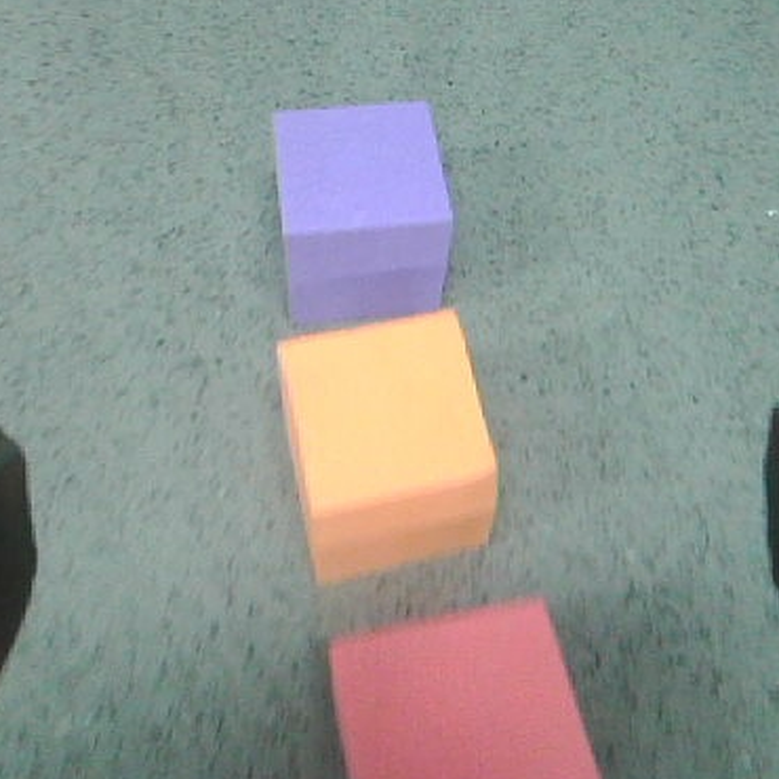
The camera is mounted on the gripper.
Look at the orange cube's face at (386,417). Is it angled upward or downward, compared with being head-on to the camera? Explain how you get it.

Normal (right, down, forward): x=0.02, y=-0.49, z=-0.87
Result: Up

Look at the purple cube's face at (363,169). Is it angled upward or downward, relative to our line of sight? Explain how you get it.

Normal (right, down, forward): x=0.02, y=-0.49, z=-0.87
Result: Up

